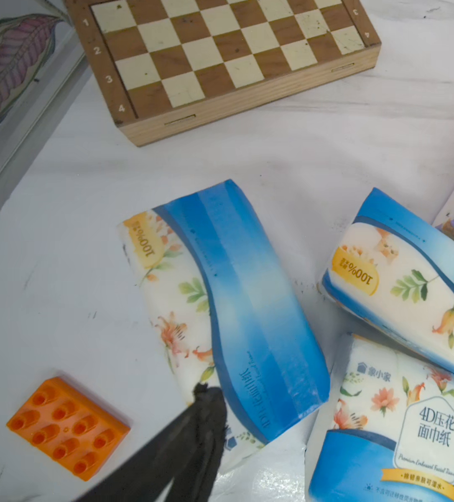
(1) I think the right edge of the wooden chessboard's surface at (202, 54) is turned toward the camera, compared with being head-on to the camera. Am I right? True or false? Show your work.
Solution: Normal (right, down, forward): x=-0.24, y=-0.17, z=-0.96
Result: True
